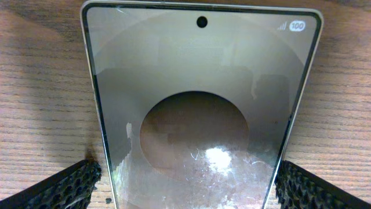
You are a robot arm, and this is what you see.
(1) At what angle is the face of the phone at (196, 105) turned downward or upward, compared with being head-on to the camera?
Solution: 25° down
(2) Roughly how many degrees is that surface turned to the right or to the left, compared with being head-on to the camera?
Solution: 3° right
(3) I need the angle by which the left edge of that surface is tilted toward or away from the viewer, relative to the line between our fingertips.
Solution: 1° toward
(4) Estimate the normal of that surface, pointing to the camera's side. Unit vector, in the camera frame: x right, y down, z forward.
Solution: (0.00, 0.41, -0.91)
